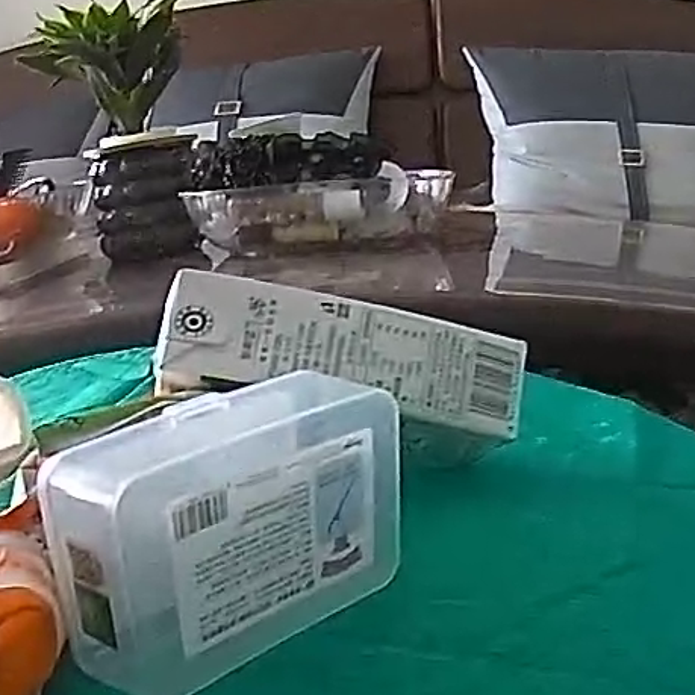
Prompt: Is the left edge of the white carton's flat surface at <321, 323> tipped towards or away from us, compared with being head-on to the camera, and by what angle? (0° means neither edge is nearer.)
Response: towards by 10°

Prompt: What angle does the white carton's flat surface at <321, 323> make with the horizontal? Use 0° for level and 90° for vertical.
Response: 60°

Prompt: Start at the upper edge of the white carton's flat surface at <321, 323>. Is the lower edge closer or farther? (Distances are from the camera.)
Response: closer

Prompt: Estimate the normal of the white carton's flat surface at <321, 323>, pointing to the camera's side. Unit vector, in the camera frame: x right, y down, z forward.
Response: x=0.20, y=-0.32, z=-0.93

